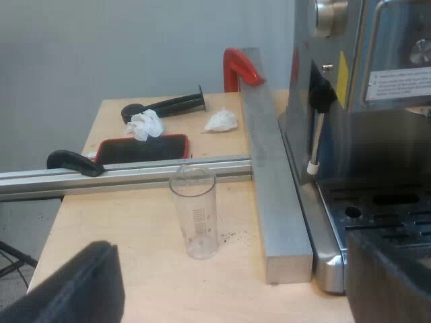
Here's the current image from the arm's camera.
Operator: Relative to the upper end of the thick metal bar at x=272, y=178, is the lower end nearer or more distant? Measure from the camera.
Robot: nearer
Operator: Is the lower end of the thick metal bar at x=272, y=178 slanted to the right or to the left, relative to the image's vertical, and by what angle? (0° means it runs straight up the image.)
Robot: 12 degrees right
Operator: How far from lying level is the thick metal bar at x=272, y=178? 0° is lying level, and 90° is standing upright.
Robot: 1 degree
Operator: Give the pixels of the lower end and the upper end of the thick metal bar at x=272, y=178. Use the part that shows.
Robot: x=294, y=283 and x=251, y=76
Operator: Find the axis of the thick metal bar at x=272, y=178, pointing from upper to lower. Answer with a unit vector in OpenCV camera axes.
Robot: x=0.03, y=0.61, z=-0.79
